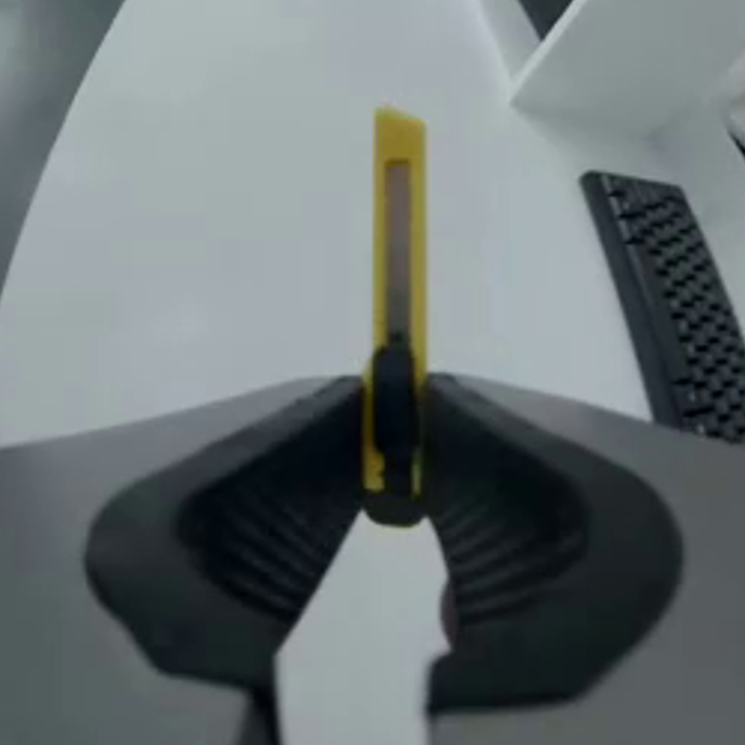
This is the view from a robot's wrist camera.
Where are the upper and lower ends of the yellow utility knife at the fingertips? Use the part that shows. <403, 111> and <391, 523>
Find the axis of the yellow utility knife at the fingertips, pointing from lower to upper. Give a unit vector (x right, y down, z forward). (0.03, -0.99, -0.15)
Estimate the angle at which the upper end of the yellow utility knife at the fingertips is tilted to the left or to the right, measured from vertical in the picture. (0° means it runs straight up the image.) 2° right
